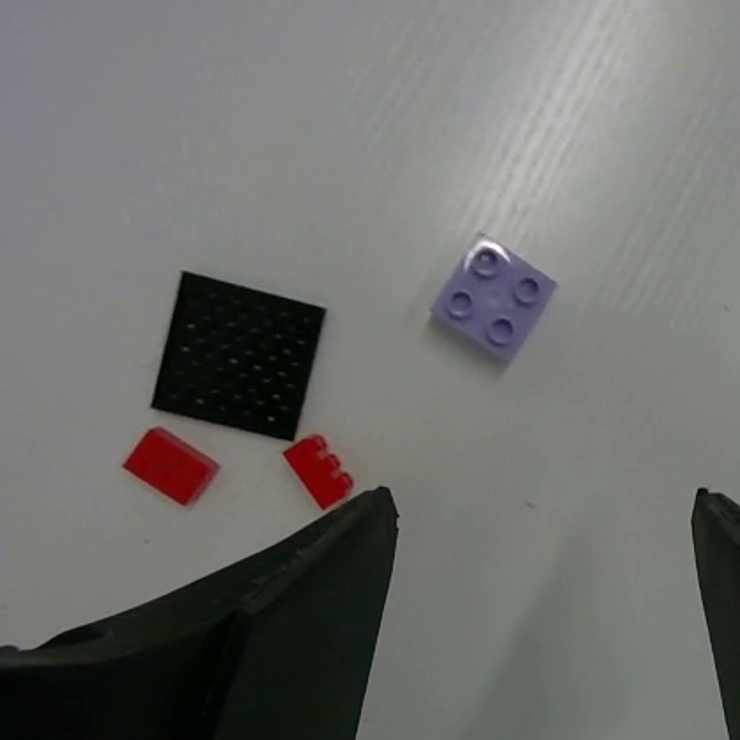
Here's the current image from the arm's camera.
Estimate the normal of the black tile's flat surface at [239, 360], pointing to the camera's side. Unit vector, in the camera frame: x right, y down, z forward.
[-0.14, 0.00, -0.99]

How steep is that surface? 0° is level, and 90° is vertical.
1 degree

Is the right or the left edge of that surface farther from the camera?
The left edge

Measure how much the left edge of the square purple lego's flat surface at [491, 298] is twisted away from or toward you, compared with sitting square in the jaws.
Toward me by 9 degrees

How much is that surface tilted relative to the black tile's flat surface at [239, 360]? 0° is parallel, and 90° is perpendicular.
3 degrees

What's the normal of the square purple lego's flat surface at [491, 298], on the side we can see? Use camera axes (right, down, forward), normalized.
[-0.12, 0.03, -0.99]

